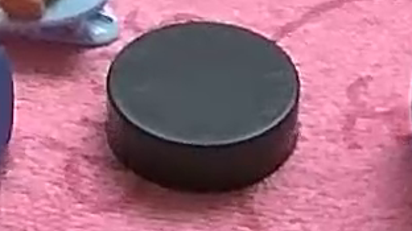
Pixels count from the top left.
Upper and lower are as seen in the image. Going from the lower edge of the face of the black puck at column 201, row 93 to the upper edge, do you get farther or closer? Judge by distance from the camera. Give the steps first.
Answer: Normal (right, down, forward): [0.03, -0.71, -0.71]
Result: farther
